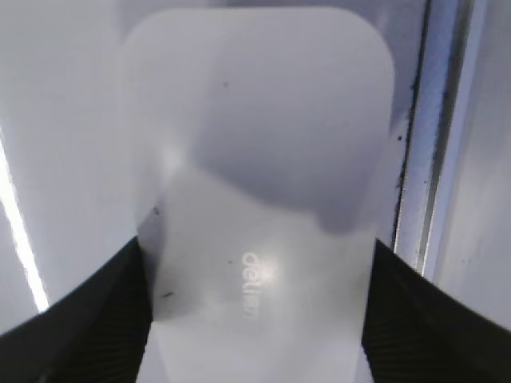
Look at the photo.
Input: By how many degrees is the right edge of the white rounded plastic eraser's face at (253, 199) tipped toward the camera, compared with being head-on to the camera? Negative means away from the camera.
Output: 4
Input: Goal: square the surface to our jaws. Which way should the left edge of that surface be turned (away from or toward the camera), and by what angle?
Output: Turn it 4° toward the camera
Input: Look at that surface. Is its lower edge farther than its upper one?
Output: Yes
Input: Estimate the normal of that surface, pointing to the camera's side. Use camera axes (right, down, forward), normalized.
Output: (-0.05, 0.42, -0.91)
